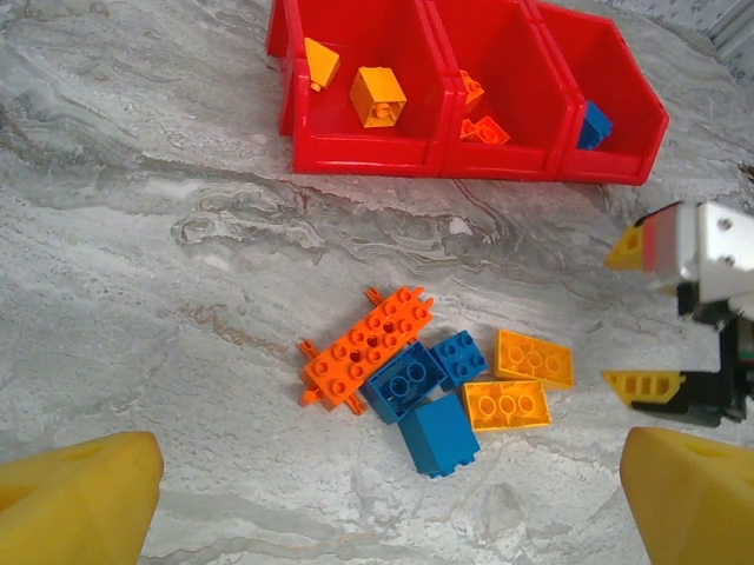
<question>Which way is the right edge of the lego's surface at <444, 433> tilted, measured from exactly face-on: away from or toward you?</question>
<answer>Away from me.</answer>
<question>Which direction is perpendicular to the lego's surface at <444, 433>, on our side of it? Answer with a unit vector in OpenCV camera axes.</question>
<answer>x=0.31, y=-0.40, z=-0.87</answer>
